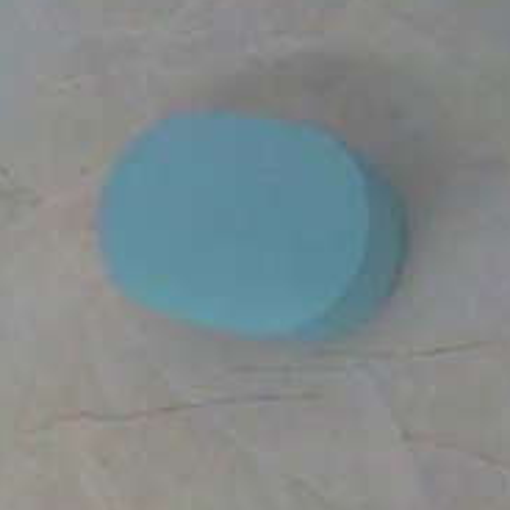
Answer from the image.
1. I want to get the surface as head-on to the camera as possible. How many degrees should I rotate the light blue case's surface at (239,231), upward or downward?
turn it 13 degrees down
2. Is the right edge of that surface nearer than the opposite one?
yes
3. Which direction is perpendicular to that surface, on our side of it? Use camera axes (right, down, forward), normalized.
[-0.46, -0.18, -0.87]
